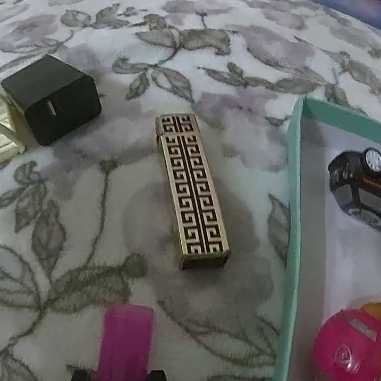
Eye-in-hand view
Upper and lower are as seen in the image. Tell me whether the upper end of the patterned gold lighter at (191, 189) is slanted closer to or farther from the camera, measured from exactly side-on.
farther
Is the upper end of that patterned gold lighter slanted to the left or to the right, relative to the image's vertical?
left
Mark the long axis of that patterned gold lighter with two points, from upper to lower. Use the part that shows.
(171, 113) and (207, 268)
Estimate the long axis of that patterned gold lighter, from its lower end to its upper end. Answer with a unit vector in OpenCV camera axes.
(-0.18, -0.83, 0.53)
